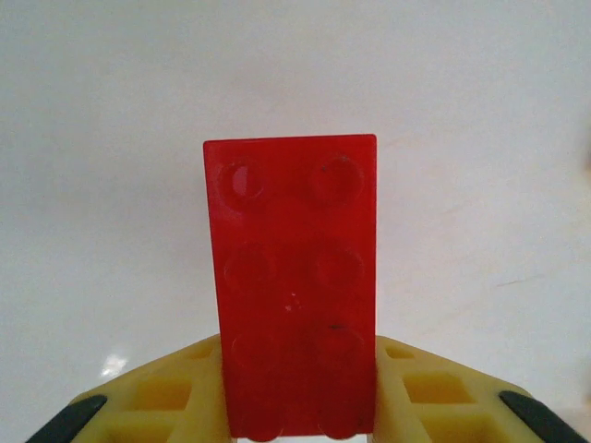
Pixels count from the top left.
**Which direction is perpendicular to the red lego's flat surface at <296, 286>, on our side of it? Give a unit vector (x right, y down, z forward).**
[0.03, 0.15, -0.99]

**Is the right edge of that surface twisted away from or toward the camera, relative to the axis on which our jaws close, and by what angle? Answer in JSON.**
{"direction": "away", "degrees": 2}

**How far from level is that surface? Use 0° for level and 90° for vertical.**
9°

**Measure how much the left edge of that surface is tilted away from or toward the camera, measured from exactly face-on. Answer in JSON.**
{"direction": "toward", "degrees": 2}

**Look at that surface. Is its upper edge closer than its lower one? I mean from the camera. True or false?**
True

